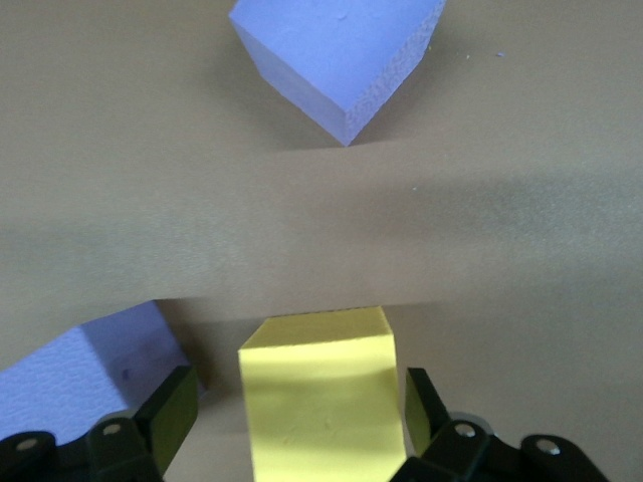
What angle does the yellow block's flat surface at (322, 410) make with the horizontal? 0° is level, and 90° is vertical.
0 deg
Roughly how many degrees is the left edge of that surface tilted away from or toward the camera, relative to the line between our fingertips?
away from the camera by 3 deg
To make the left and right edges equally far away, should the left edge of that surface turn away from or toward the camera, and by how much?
turn it toward the camera by 4 deg
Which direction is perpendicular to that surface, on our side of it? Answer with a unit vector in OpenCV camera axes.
x=-0.06, y=0.01, z=-1.00
